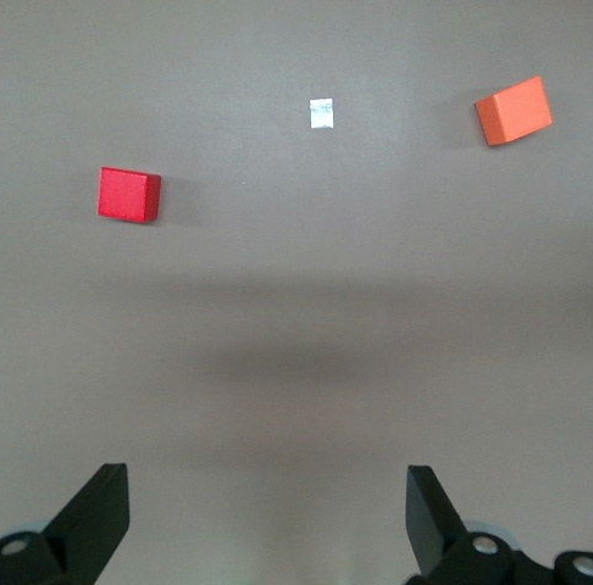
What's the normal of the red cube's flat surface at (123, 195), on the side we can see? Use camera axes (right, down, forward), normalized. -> [-0.04, 0.22, -0.98]
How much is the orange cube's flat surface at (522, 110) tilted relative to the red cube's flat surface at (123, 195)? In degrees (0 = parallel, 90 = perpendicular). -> 4°
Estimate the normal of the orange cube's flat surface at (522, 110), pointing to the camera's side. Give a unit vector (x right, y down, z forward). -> [0.03, 0.26, -0.96]
